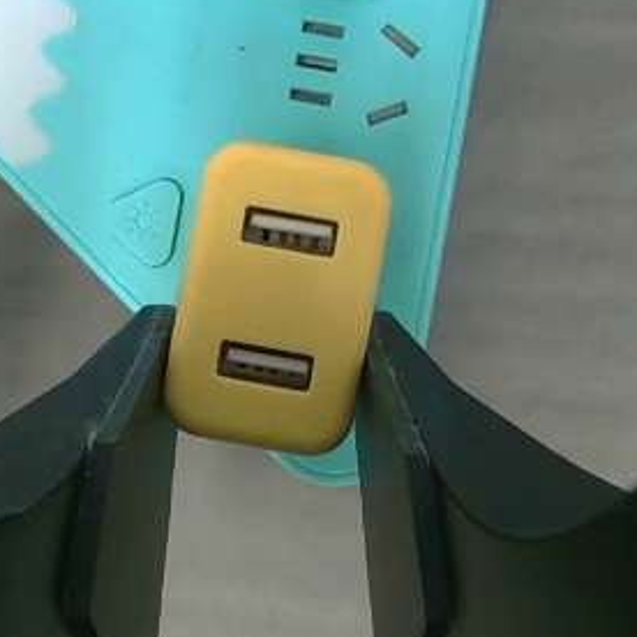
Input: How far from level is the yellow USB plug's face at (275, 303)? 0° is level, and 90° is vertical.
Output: 13°.
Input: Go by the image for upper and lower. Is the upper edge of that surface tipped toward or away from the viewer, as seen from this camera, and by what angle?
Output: 0°.
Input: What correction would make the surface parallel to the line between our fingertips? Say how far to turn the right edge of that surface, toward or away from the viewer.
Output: 0°.
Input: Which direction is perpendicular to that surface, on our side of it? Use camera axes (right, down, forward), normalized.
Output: [0.03, 0.02, -1.00]
